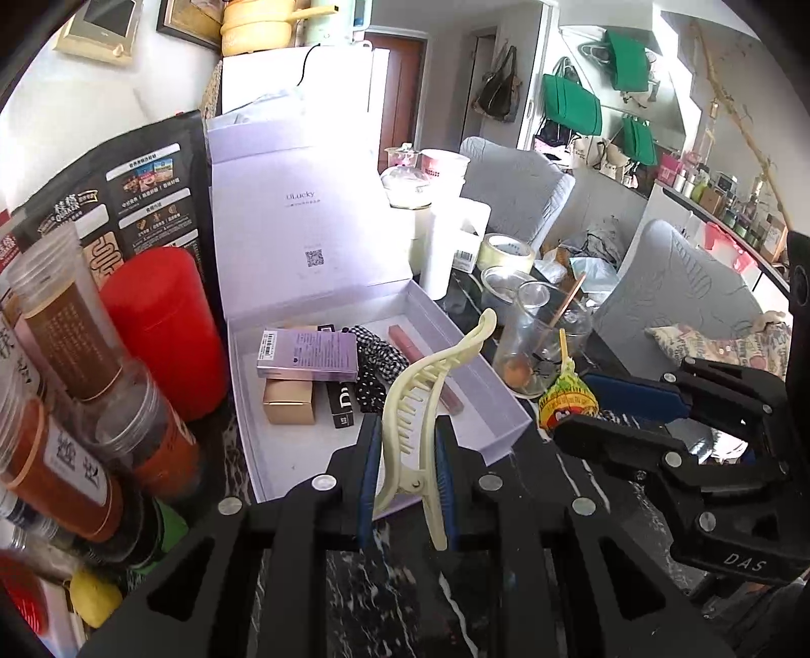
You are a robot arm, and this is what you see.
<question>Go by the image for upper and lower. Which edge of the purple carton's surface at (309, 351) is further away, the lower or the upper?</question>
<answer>upper</answer>
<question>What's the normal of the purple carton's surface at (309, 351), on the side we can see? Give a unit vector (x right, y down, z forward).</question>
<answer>(0.23, -0.72, -0.66)</answer>
